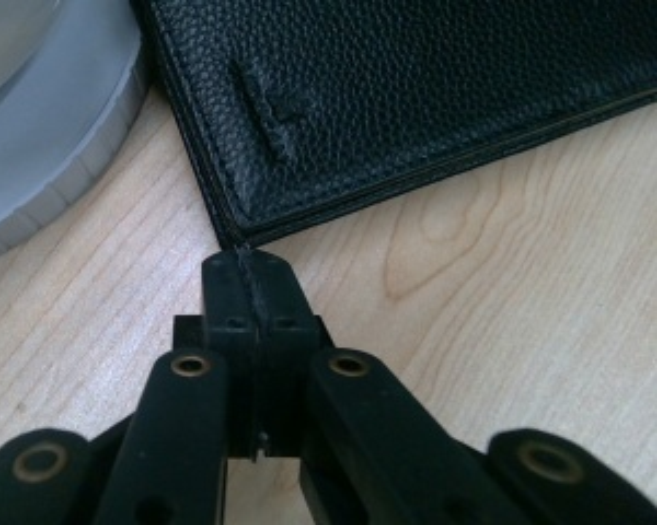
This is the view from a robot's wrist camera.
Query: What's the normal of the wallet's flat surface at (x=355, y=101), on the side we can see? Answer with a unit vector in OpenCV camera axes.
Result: [0.29, -0.22, -0.93]
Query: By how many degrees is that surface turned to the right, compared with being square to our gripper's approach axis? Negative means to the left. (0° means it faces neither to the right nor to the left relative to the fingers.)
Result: 1
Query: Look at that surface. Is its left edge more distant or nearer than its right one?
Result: Nearer.
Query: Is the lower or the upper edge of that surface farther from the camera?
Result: Upper.
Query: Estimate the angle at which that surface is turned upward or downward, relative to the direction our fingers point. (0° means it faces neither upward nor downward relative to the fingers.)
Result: Up by 31 degrees.
